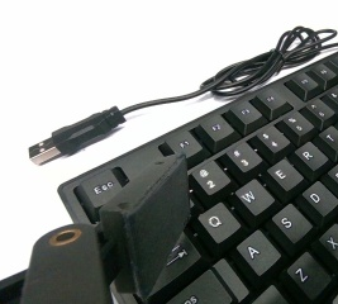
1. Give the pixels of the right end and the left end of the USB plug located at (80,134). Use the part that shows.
(121,112) and (31,159)
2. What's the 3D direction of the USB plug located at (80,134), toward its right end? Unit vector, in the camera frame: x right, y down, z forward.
x=0.83, y=-0.55, z=0.13
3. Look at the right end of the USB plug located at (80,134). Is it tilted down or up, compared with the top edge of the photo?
up
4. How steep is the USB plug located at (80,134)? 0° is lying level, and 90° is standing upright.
7 degrees
